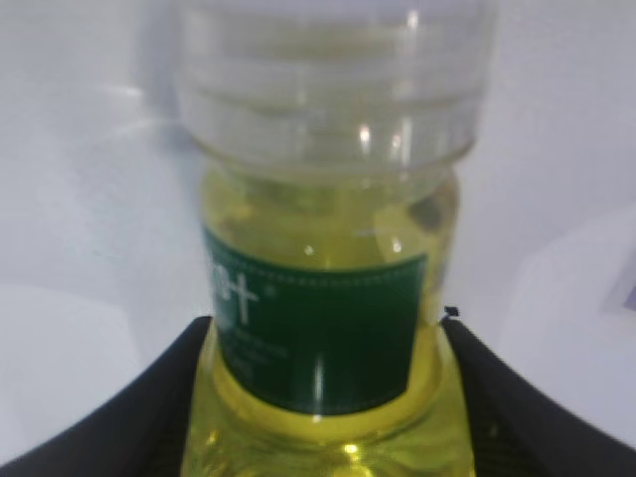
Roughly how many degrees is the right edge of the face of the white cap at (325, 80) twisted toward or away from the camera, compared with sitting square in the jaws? 5° away from the camera
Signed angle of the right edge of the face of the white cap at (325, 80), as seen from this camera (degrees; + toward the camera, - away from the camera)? -5
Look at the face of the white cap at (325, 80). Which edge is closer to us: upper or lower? the upper edge
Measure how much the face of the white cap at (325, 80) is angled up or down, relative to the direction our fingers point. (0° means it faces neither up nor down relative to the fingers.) 13° down
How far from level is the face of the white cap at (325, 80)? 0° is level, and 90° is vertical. 3°
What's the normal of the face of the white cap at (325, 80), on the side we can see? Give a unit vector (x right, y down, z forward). (0.08, 0.58, -0.81)
